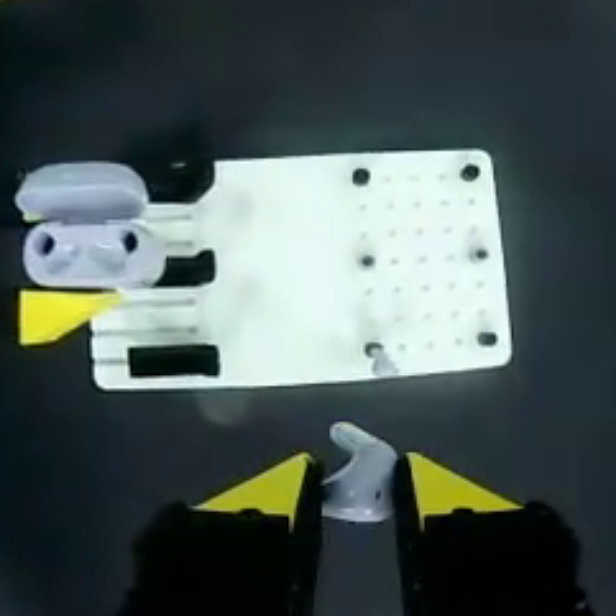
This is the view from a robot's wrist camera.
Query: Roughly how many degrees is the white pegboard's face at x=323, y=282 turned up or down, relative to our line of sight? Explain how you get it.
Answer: Normal (right, down, forward): [-0.01, -0.05, -1.00]
Result: up by 5°
